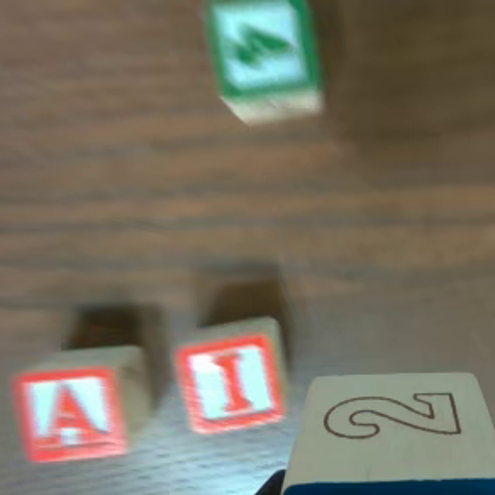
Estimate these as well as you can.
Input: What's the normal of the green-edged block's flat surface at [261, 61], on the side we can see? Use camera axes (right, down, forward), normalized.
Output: (-0.14, 0.08, -0.99)
